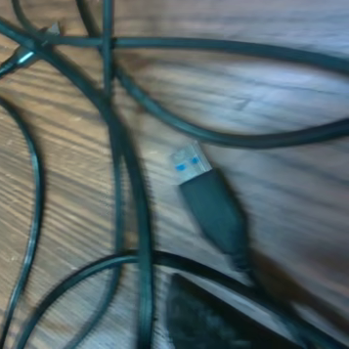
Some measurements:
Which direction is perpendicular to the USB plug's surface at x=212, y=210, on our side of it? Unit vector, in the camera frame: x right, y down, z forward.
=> x=-0.31, y=0.10, z=-0.95
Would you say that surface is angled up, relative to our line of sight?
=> nope
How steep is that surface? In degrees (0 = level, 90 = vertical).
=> 3 degrees
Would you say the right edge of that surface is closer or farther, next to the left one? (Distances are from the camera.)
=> closer
